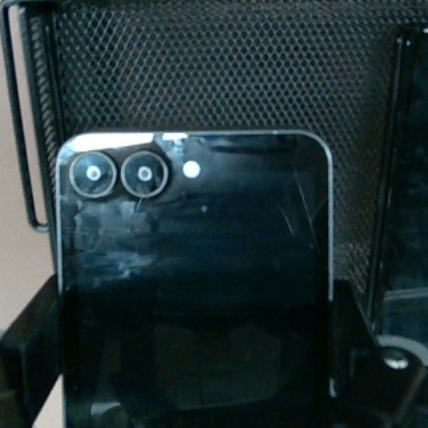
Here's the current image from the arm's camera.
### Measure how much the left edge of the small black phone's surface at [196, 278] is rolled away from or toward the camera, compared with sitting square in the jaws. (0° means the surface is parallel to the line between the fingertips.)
2 degrees toward

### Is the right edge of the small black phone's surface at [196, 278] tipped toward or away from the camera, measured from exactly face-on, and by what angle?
3 degrees toward

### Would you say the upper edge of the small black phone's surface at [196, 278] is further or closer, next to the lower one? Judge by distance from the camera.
closer

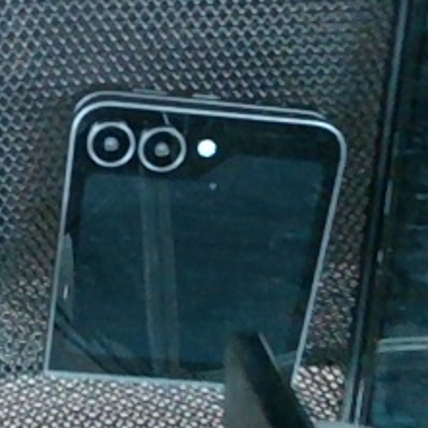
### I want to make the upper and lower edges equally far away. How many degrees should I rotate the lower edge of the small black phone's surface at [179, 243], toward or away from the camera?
turn it 28 degrees toward the camera

